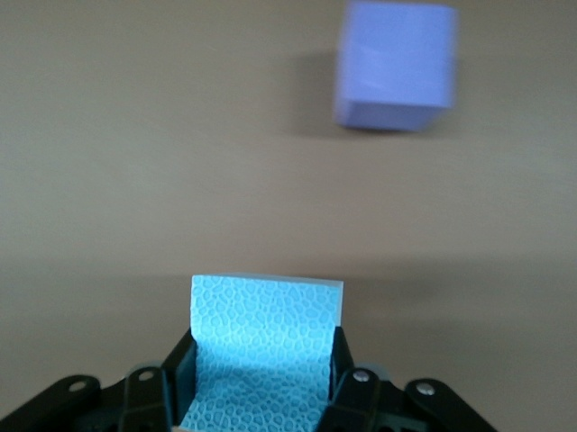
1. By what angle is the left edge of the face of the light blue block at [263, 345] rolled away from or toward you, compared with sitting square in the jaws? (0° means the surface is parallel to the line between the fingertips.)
Away from me by 6°
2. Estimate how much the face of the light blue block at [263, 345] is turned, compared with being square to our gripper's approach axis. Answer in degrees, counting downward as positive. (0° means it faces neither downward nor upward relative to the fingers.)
-11
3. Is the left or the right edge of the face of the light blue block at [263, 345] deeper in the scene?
The left edge
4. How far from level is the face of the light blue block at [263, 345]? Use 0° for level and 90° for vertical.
6°
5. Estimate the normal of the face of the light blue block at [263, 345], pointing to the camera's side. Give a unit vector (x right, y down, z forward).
x=-0.10, y=-0.08, z=-0.99
